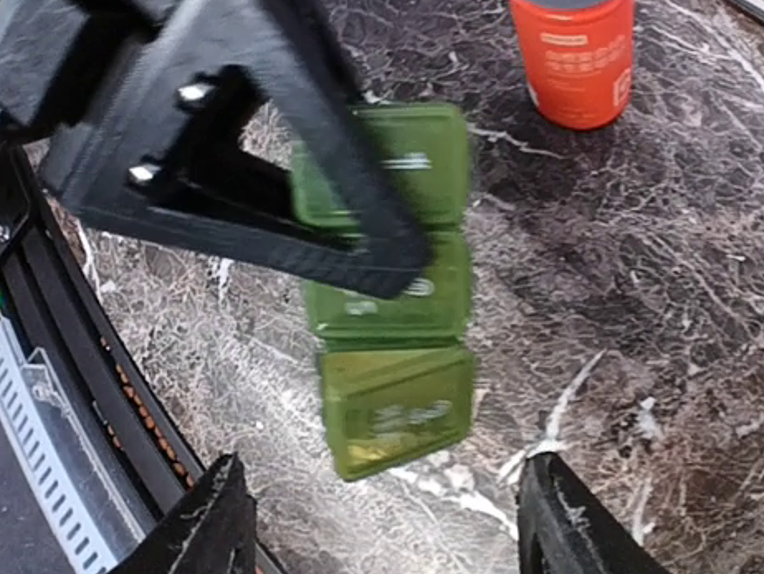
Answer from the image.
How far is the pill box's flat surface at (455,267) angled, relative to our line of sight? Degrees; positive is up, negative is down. -19
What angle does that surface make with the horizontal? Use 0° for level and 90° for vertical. 40°
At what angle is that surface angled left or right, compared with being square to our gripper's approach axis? 2° right
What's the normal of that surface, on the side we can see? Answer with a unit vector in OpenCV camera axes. (0.03, 0.36, -0.93)
